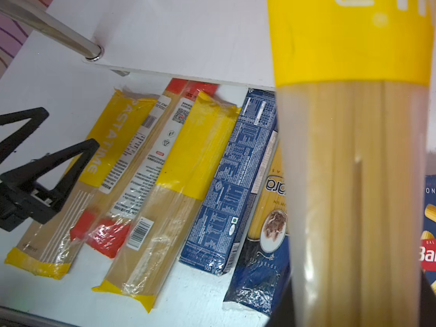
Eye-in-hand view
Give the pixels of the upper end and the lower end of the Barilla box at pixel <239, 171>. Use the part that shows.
<268, 91> and <203, 273>
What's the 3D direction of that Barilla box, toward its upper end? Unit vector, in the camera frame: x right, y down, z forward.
(0.31, -0.95, -0.02)
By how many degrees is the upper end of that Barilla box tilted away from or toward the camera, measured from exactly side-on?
2 degrees toward
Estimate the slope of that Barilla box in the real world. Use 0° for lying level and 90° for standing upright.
1 degree
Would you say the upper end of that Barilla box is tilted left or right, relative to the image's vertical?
right
